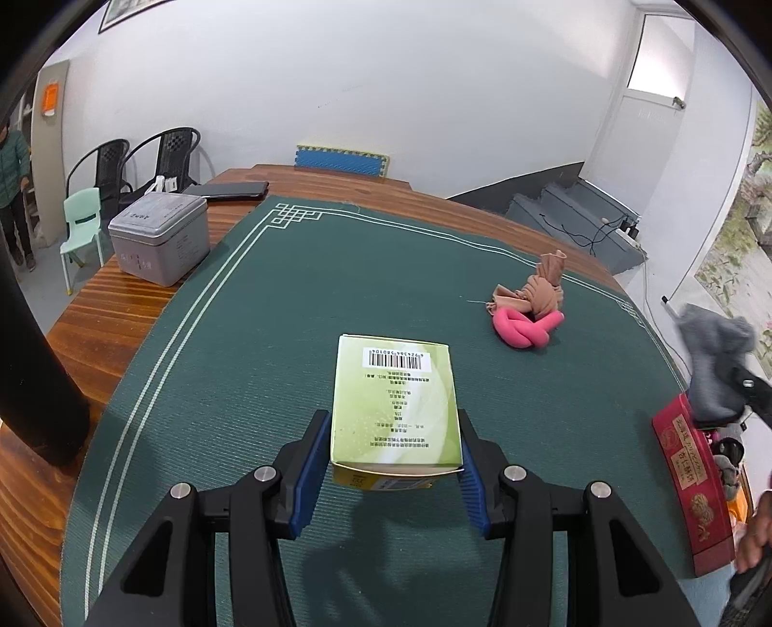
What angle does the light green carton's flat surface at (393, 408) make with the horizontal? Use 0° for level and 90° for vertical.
10°
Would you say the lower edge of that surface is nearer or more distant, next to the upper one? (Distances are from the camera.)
nearer
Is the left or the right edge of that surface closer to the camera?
left
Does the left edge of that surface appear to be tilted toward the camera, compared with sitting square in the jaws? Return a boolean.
true
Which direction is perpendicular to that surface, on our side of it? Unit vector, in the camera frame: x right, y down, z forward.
(0.15, -0.64, -0.76)
